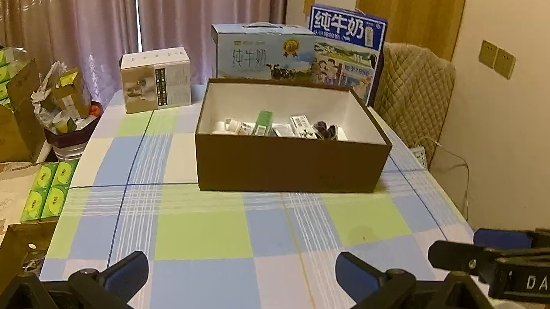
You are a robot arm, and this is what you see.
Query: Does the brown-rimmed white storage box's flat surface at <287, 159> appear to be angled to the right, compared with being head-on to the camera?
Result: Yep
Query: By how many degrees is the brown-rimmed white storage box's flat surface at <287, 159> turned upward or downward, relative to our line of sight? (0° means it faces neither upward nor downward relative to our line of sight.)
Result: Downward by 38 deg
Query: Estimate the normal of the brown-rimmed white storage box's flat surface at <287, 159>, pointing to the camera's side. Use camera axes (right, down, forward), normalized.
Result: (0.09, 0.59, -0.80)
